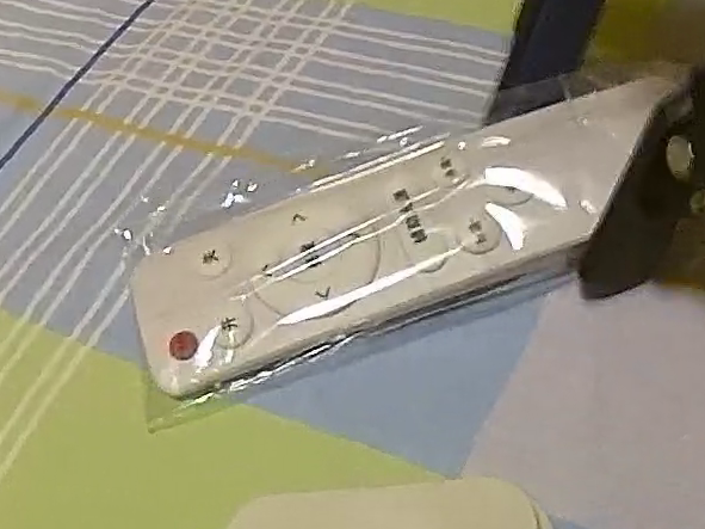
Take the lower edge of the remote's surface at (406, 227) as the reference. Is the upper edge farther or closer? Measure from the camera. farther
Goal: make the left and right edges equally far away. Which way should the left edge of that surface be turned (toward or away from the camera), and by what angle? turn it 9 deg toward the camera
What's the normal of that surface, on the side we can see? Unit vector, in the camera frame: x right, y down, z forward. (-0.19, -0.50, -0.85)
